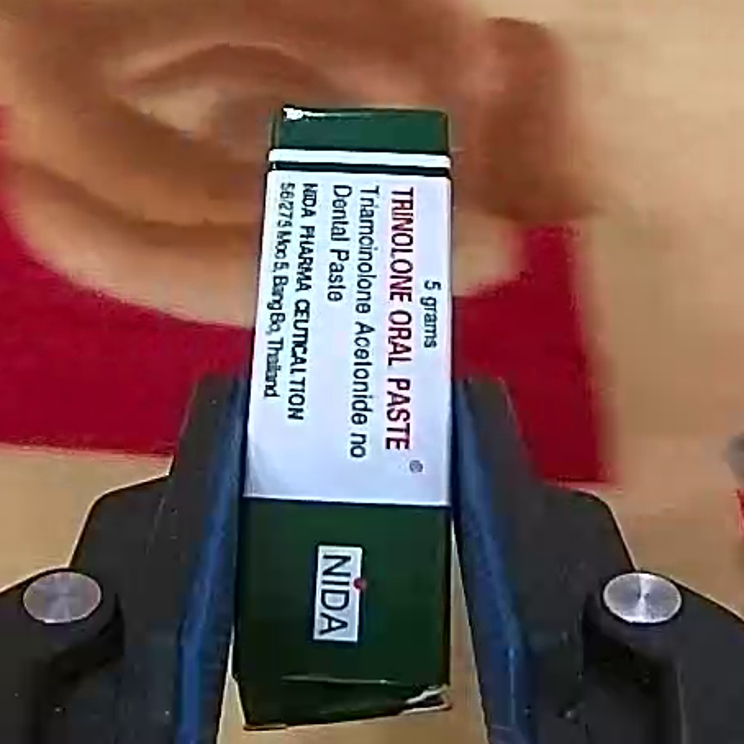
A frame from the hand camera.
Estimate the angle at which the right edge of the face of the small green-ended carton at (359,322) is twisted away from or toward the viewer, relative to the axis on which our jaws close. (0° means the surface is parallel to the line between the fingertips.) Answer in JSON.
{"direction": "toward", "degrees": 2}
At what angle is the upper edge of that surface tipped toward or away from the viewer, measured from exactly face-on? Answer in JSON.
{"direction": "away", "degrees": 22}
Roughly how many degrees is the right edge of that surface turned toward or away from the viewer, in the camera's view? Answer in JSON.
{"direction": "none", "degrees": 0}
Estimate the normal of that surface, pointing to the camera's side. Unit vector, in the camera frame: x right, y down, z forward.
[0.01, -0.33, -0.94]
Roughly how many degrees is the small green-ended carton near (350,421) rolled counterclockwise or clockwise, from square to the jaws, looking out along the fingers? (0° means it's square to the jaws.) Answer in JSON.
{"direction": "CW", "degrees": 1}
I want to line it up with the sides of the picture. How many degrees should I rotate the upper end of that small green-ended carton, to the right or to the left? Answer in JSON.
{"turn": "left", "degrees": 1}
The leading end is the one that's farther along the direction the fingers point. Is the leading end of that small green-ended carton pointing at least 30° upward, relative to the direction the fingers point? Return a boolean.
True
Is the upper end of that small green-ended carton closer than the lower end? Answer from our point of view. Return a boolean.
False
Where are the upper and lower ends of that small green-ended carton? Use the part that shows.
(354,107) and (345,732)
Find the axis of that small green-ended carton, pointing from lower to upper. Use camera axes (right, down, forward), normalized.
[0.01, -0.96, 0.28]
